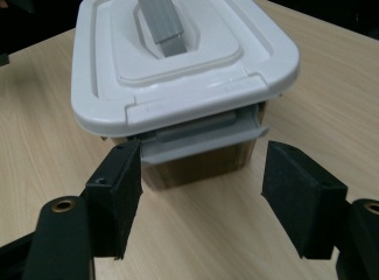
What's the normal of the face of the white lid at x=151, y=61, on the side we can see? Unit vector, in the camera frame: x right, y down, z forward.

(-0.07, -0.62, -0.78)

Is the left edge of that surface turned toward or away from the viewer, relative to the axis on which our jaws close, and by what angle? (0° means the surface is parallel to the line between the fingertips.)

7° away

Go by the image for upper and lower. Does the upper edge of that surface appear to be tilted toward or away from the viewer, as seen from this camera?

away

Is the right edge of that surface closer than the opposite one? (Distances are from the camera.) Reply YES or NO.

YES

